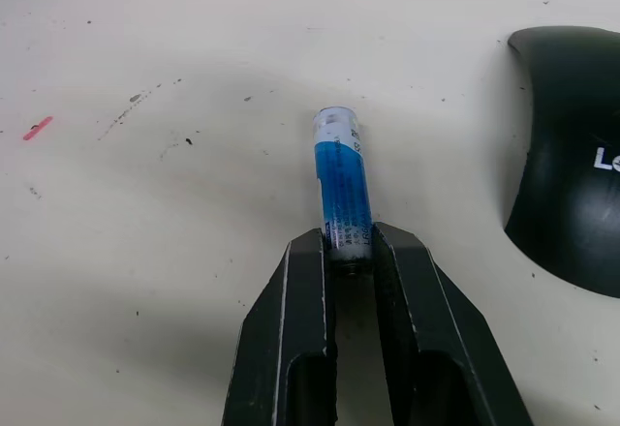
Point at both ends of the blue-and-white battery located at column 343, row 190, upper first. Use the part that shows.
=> column 335, row 106 and column 351, row 272
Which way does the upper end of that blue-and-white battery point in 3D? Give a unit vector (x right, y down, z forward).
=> (-0.03, -0.85, 0.53)
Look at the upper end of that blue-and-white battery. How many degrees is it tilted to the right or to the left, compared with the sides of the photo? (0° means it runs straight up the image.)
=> Left by 6°
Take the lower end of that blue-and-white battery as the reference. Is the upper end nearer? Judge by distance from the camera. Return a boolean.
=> False
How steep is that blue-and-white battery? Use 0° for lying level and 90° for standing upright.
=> 1°
